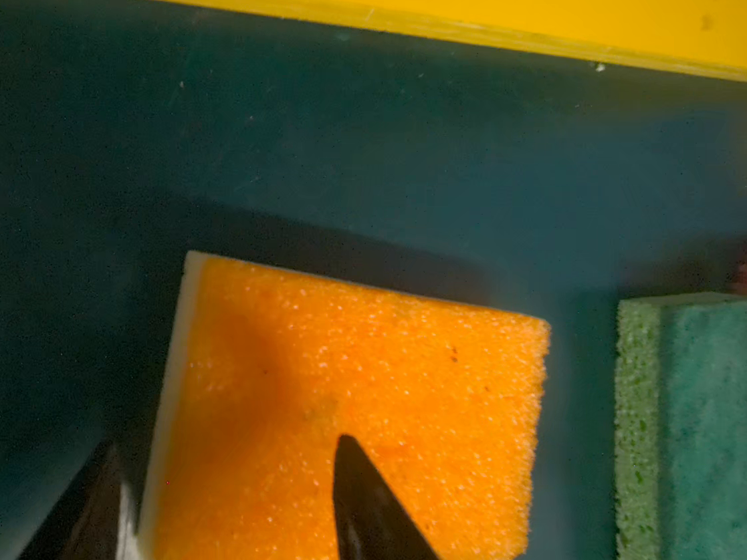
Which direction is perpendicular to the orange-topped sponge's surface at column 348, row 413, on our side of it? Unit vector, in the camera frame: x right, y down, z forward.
[0.57, 0.16, -0.81]
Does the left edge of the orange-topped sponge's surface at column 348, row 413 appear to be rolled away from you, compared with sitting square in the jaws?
no
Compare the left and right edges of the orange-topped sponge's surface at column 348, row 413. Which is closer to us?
left
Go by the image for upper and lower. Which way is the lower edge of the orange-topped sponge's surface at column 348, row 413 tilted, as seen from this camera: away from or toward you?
away
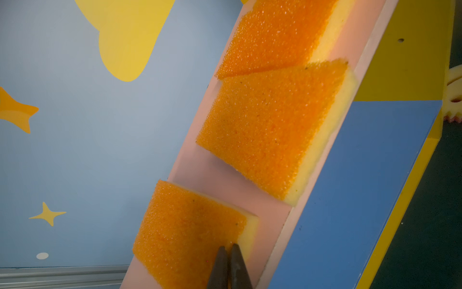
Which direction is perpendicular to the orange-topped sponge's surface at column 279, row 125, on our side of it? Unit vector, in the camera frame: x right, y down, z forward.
[-0.70, -0.34, -0.63]
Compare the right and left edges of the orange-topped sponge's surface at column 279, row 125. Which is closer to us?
right
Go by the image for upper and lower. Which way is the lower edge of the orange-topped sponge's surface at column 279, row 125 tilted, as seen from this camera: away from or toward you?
toward
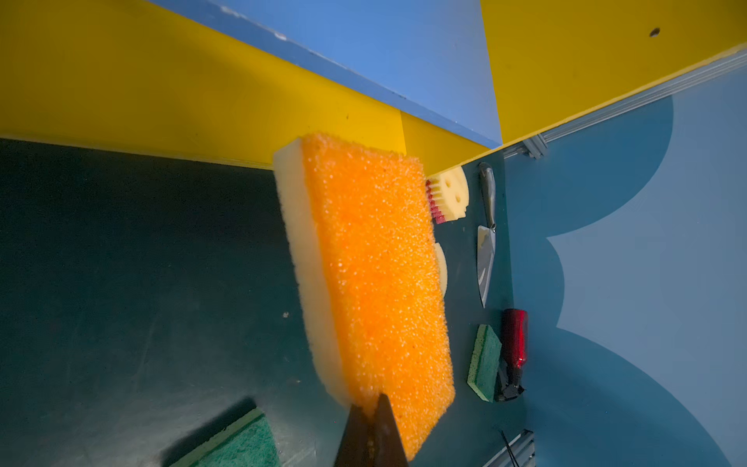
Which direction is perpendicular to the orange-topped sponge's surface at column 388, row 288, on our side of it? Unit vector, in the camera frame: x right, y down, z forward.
[0.75, -0.18, -0.64]
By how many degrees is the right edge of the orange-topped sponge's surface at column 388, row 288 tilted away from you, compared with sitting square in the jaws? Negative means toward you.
47
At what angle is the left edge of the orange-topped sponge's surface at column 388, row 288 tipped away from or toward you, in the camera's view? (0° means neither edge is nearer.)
52° toward
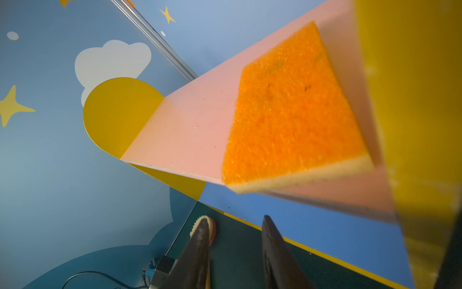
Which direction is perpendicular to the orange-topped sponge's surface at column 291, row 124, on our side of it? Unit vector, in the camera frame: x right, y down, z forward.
[-0.64, -0.54, -0.55]
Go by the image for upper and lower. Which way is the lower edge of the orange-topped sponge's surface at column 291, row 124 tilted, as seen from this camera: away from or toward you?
toward
